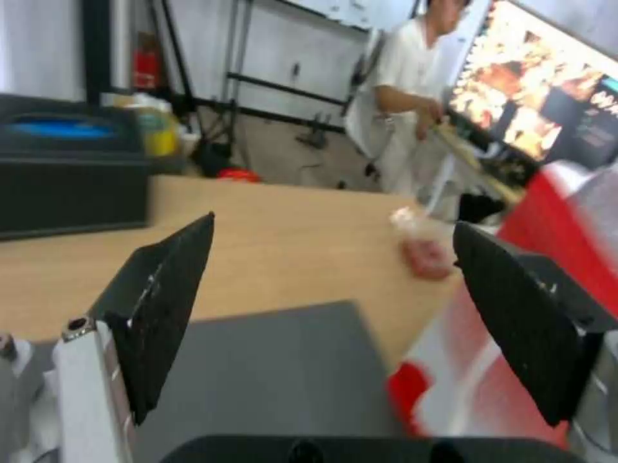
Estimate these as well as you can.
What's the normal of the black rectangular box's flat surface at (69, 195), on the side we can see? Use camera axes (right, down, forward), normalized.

[0.50, 0.62, -0.60]

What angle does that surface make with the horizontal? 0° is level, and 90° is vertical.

90 degrees.

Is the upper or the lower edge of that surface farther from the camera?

Lower.

